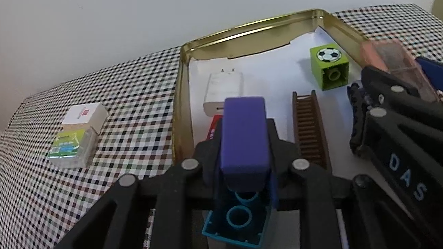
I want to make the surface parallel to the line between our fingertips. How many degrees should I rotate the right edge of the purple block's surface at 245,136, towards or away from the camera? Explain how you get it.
Normal (right, down, forward): (-0.11, -0.51, -0.86)
Line between the fingertips: (0.99, 0.02, -0.10)
Result: Turn it 2 deg away from the camera.
